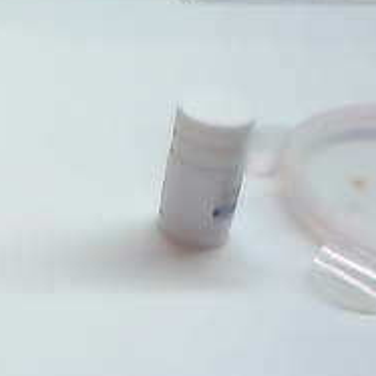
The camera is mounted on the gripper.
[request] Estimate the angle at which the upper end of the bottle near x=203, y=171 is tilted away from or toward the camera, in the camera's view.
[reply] 32 deg toward
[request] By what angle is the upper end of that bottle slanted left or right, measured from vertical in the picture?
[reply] 10 deg right
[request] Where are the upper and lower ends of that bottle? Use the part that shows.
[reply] x=216, y=97 and x=190, y=246
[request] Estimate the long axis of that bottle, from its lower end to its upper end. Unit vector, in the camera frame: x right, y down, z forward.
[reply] [0.14, -0.82, -0.55]
